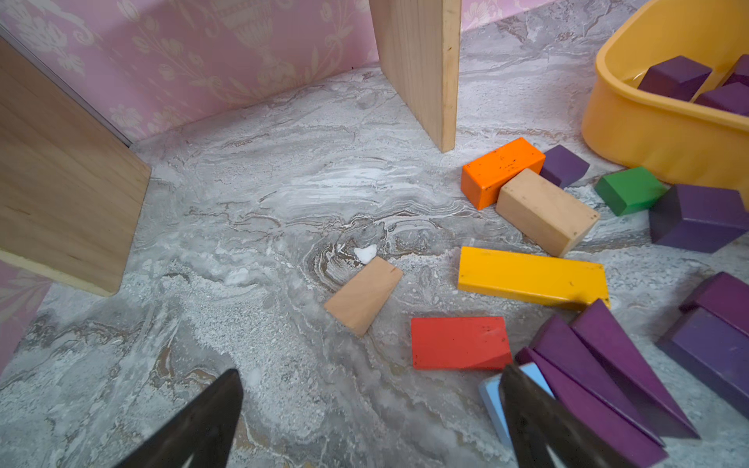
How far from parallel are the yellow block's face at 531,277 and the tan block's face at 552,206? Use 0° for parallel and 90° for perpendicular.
1 deg

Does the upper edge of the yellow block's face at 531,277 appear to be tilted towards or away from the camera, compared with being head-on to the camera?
away

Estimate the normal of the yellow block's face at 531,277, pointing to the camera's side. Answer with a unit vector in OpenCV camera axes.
x=-0.21, y=-0.52, z=-0.83

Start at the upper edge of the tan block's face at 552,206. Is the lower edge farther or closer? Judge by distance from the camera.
closer

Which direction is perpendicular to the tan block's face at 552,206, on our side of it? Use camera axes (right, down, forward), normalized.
x=-0.22, y=-0.52, z=-0.82

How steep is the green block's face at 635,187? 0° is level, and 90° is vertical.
2 deg

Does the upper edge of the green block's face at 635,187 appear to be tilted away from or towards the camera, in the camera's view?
away

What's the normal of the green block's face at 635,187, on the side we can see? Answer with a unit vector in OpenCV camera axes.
x=-0.22, y=-0.50, z=-0.84

